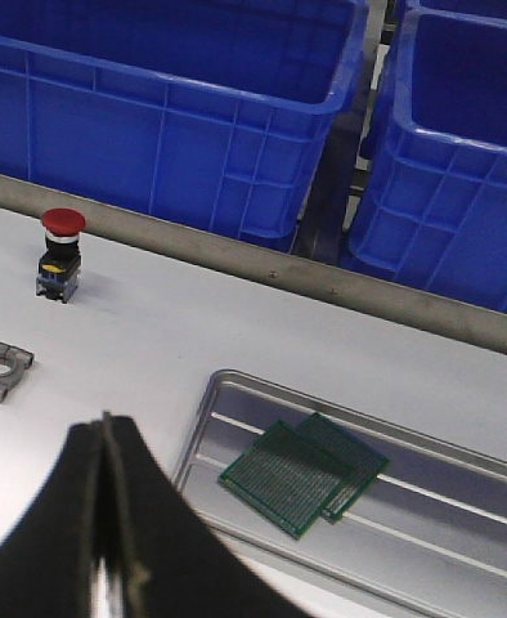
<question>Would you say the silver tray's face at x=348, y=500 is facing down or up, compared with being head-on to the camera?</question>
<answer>Up</answer>
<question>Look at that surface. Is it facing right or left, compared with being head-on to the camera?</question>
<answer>Right</answer>
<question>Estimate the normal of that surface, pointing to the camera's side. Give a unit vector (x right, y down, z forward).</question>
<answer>(0.24, -0.80, -0.55)</answer>
